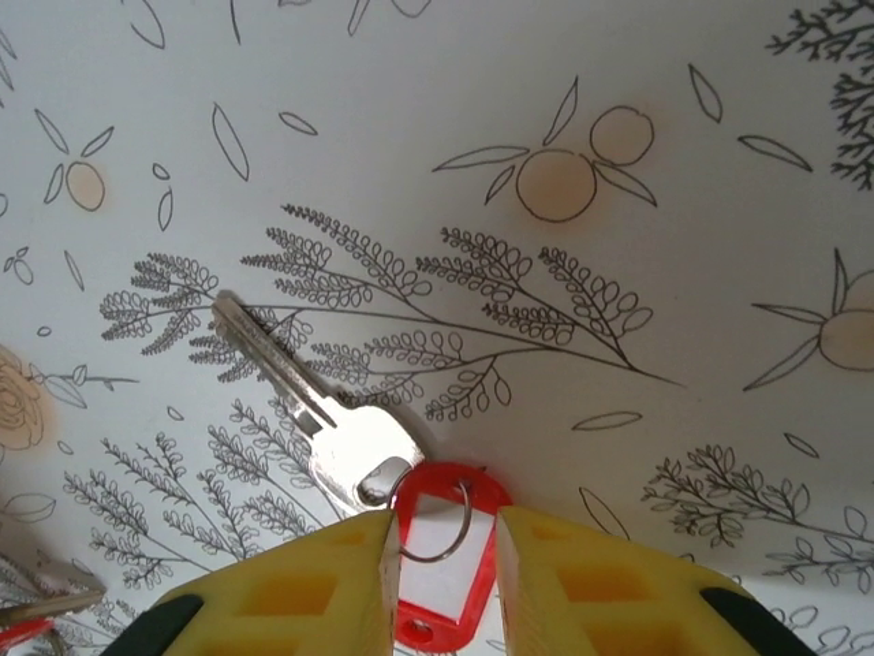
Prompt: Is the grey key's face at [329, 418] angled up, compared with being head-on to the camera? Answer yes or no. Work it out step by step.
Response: Normal (right, down, forward): x=-0.30, y=0.30, z=-0.91
Result: No.

